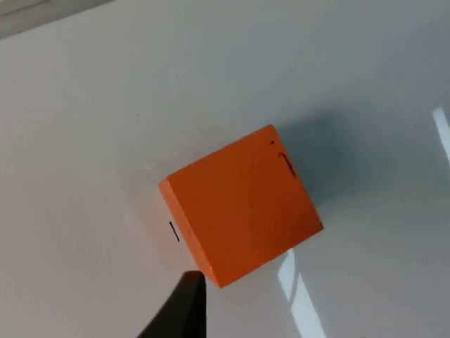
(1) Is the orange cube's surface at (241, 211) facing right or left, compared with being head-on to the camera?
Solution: right
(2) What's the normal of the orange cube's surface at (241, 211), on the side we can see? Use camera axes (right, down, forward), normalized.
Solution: [0.15, -0.14, -0.98]
